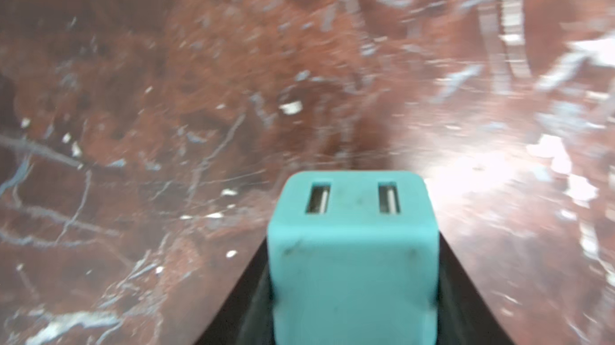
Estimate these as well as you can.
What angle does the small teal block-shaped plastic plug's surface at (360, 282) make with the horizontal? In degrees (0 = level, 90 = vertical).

3 deg

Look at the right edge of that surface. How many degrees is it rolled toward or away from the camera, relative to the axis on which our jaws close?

1 deg toward

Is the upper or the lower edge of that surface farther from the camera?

Lower

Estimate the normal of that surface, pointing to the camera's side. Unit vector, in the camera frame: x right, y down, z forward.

[-0.17, 0.41, -0.89]

